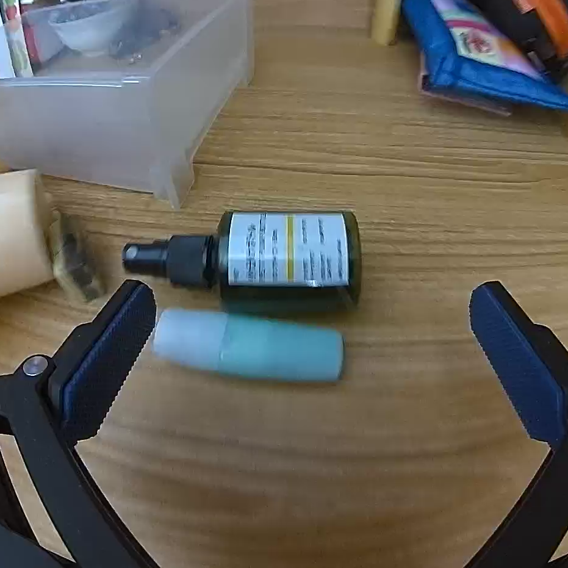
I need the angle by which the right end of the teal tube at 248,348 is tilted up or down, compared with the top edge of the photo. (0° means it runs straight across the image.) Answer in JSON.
{"direction": "down", "degrees": 9}
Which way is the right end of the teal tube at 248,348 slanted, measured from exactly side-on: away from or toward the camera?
Toward.
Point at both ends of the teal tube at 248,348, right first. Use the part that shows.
344,359 and 153,330
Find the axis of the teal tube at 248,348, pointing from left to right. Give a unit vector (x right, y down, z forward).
[0.99, 0.11, -0.11]
